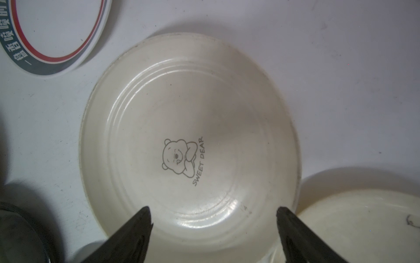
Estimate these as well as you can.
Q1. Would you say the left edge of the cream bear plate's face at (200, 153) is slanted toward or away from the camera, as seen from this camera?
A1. away

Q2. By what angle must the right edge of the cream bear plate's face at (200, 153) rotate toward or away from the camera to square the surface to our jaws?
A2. turn it away from the camera by 12 deg

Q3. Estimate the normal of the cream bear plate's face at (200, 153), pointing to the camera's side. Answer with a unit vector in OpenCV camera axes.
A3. (-0.22, 0.07, -0.97)

